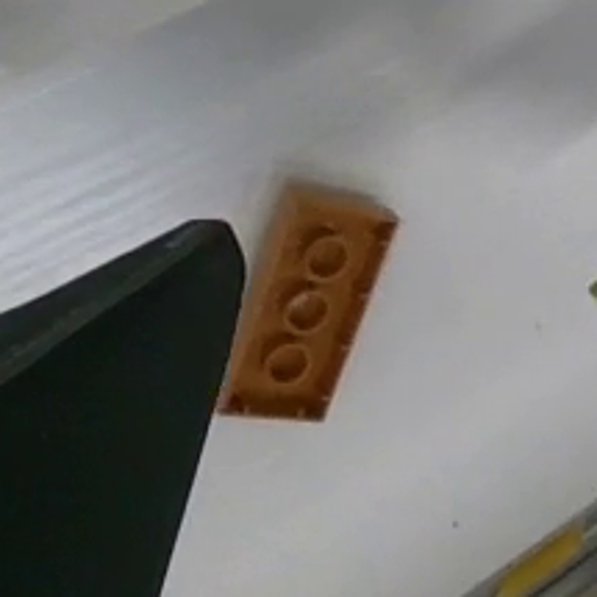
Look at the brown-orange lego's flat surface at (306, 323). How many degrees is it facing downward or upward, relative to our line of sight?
Downward by 26 degrees.

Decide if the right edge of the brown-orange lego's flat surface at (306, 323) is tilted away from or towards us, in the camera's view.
Away from us.

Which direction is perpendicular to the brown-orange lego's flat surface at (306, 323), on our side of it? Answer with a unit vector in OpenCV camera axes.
x=0.31, y=0.40, z=-0.86

